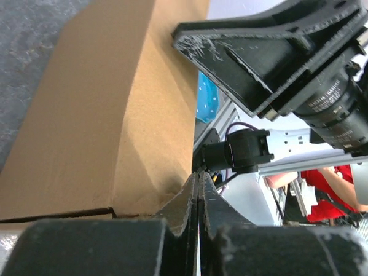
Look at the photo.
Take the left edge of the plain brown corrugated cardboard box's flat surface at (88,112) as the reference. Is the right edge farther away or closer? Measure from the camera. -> closer
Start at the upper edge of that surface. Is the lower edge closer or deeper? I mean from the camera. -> closer
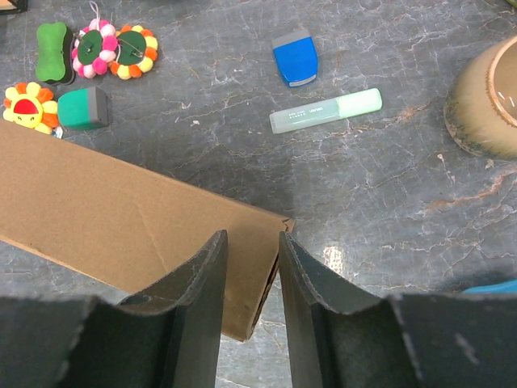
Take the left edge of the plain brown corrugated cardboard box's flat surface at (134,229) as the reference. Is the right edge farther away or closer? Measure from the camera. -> closer
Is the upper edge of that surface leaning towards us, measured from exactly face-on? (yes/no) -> no
